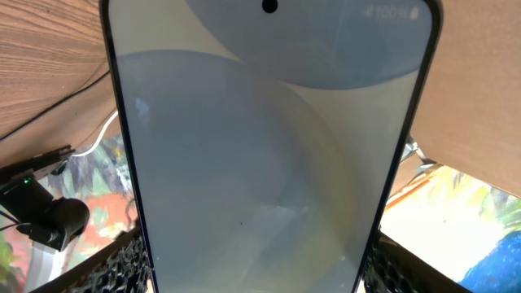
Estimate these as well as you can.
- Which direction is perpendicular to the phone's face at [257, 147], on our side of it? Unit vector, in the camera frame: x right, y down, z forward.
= [-0.04, 0.40, -0.92]
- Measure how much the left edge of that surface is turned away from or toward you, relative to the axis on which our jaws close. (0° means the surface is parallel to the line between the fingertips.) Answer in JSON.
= {"direction": "away", "degrees": 2}
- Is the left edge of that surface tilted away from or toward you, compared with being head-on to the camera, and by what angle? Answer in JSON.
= {"direction": "away", "degrees": 3}
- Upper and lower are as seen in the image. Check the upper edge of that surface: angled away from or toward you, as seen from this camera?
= toward
